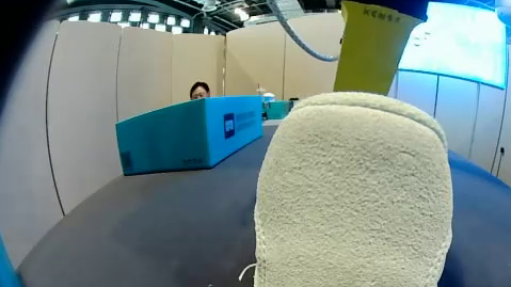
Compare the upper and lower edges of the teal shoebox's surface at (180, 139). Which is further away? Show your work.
Normal (right, down, forward): (-0.30, 0.24, -0.92)
Result: lower

